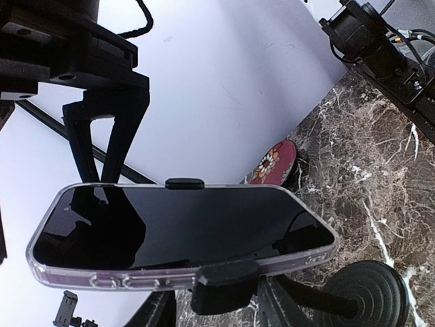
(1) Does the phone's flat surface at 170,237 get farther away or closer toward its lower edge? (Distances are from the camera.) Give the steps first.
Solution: Normal (right, down, forward): (0.14, -0.92, -0.36)
Result: closer
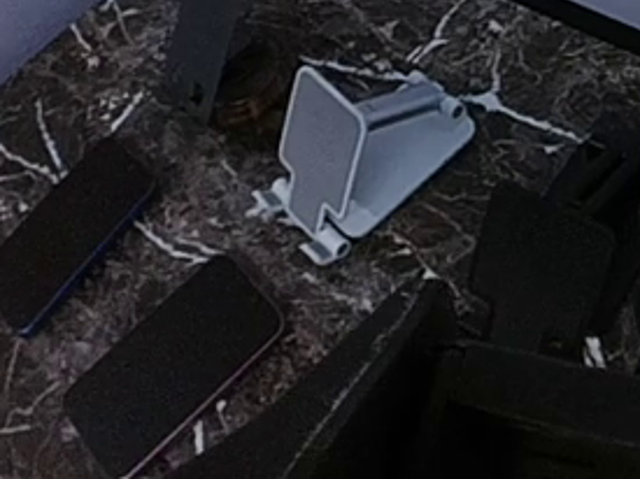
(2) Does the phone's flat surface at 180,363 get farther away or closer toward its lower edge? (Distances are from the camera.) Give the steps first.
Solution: Normal (right, down, forward): (-0.33, -0.45, -0.83)
Result: closer
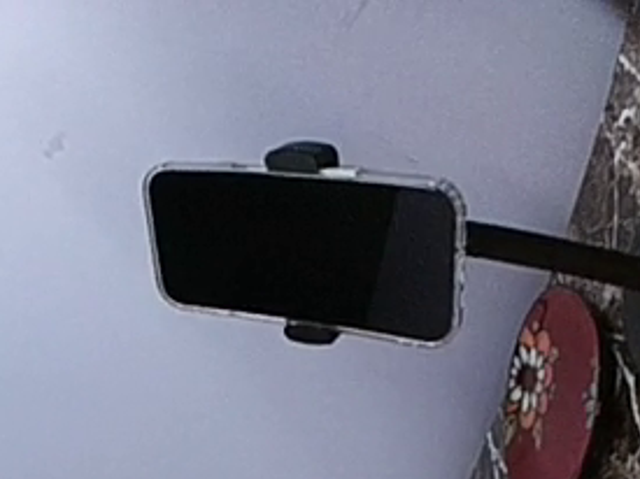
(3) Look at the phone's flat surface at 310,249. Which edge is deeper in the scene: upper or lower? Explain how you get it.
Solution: Normal (right, down, forward): (-0.35, 0.30, -0.89)
Result: lower
